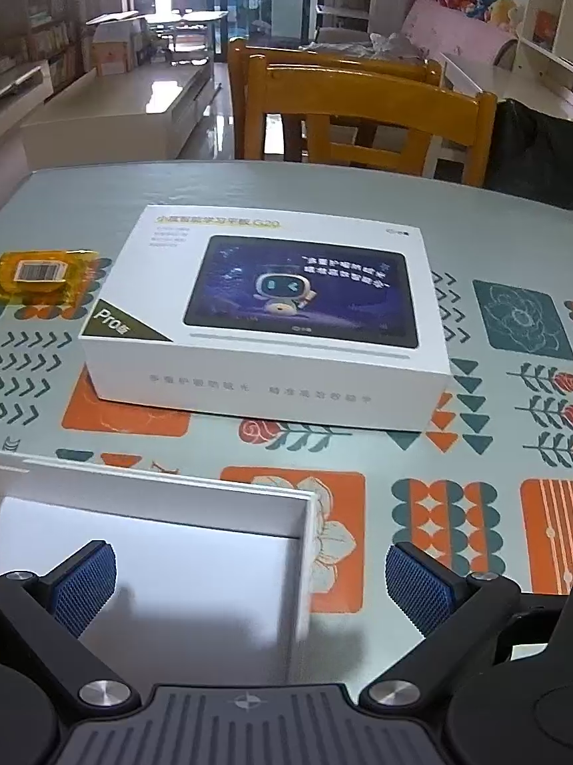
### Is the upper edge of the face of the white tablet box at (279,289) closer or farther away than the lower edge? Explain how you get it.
Normal (right, down, forward): x=0.06, y=-0.63, z=-0.77
Result: farther away

